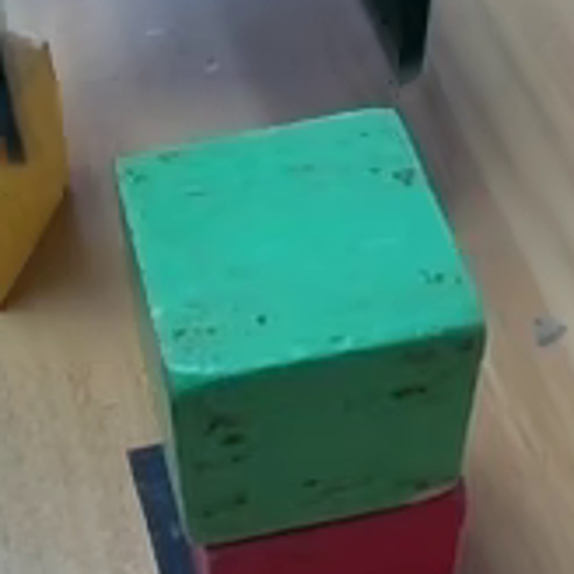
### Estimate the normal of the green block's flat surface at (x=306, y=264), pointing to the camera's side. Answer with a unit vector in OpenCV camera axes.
x=0.00, y=-0.66, z=-0.75

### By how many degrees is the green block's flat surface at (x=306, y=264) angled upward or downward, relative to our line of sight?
Upward by 42 degrees

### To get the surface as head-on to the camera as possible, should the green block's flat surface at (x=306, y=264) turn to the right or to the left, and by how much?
Turn it to the left by 1 degree

